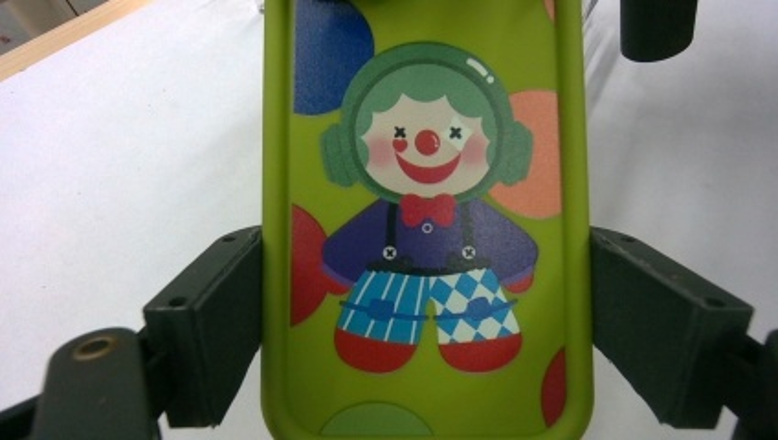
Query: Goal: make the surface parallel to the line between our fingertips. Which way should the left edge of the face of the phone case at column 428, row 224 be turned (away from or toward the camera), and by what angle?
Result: Turn it 1 degree away from the camera.
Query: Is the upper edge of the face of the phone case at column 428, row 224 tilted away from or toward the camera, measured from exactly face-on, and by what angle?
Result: 2 degrees away from the camera.
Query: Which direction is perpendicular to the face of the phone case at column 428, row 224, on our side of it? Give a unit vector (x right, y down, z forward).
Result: [0.01, -0.04, -1.00]
